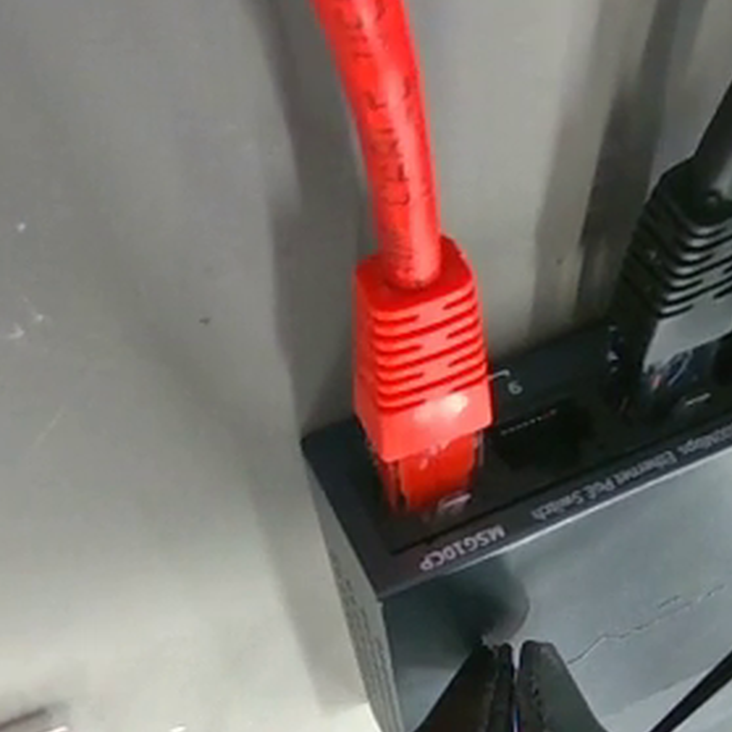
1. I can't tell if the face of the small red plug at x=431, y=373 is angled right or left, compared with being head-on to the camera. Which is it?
Right.
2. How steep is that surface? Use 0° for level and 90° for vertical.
12 deg.
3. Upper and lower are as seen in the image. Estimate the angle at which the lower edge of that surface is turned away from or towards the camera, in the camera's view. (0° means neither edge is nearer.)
Away by 40 deg.
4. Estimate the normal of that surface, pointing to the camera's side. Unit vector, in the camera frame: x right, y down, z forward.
[0.31, 0.60, -0.74]
